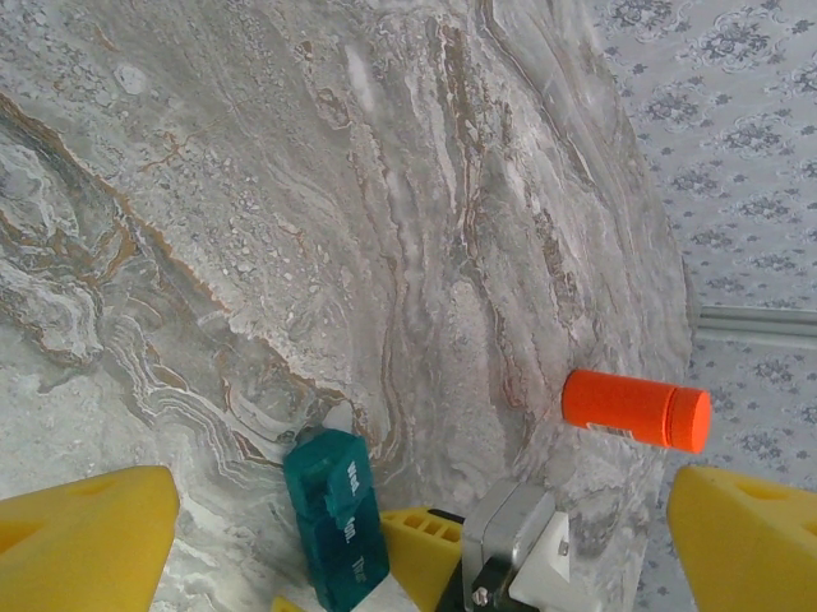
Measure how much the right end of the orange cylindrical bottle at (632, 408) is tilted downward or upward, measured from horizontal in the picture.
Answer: 13 degrees down
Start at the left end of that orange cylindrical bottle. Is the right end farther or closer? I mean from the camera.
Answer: closer
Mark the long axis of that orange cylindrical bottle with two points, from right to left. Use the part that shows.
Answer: (709, 427) and (562, 392)
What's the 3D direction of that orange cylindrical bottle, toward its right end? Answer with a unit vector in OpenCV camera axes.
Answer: x=0.70, y=0.10, z=-0.71
